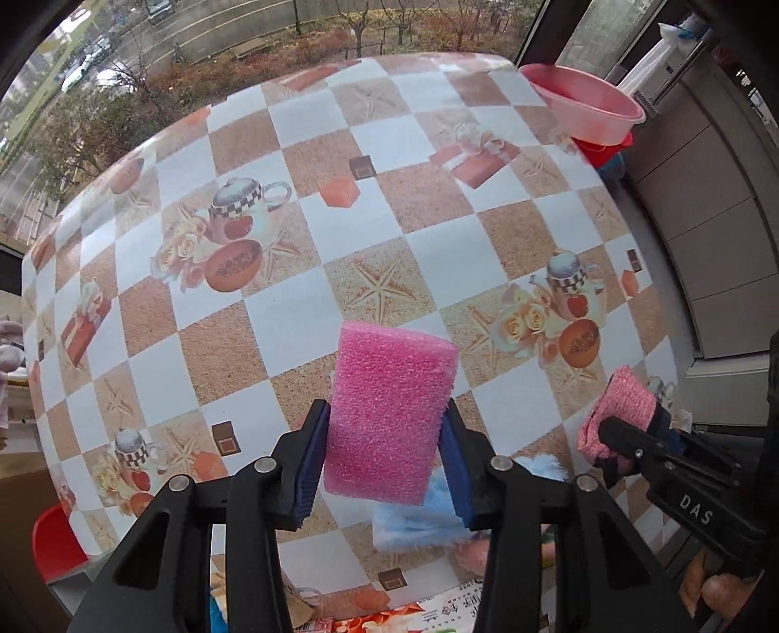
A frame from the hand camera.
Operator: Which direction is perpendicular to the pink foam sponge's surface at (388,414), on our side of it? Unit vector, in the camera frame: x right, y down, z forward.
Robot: [0.03, 0.00, -1.00]
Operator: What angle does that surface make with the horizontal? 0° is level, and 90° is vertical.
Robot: 10 degrees
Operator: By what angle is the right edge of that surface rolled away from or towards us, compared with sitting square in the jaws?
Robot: 0 degrees
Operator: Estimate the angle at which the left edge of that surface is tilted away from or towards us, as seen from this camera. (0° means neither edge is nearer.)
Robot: 2 degrees towards
